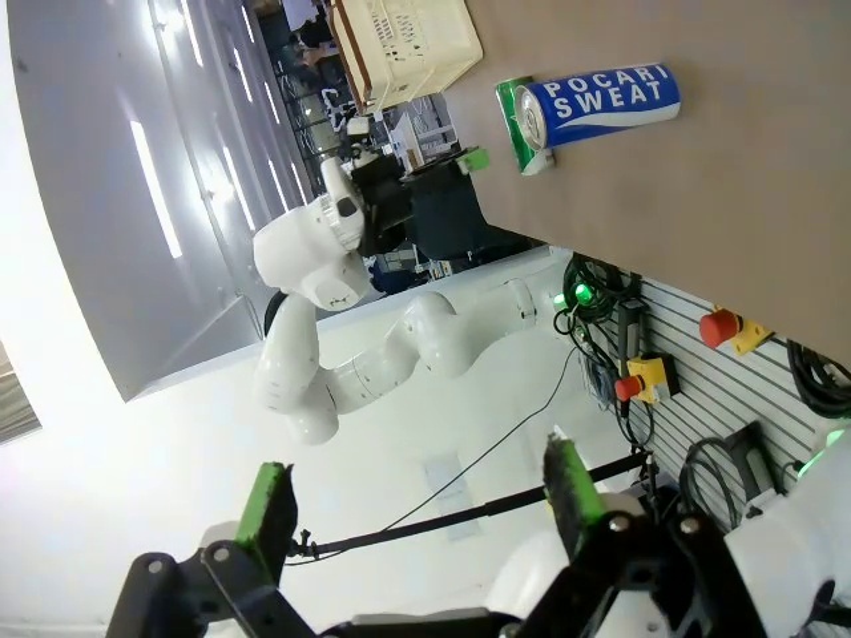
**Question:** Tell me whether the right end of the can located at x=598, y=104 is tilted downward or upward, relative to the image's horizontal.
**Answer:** upward

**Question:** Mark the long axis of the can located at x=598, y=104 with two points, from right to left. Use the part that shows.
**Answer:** x=677, y=85 and x=519, y=126

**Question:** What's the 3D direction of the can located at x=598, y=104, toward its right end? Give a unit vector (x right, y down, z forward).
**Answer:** [0.93, -0.36, 0.03]

